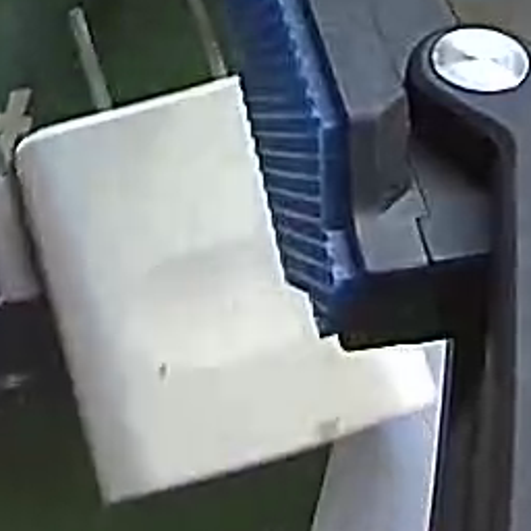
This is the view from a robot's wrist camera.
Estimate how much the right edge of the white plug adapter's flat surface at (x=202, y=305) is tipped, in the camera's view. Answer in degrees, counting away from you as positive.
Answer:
1
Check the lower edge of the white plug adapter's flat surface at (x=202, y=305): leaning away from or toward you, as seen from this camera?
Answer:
Toward.
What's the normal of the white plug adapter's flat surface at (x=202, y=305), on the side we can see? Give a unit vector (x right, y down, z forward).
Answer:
(0.06, -0.18, -0.98)
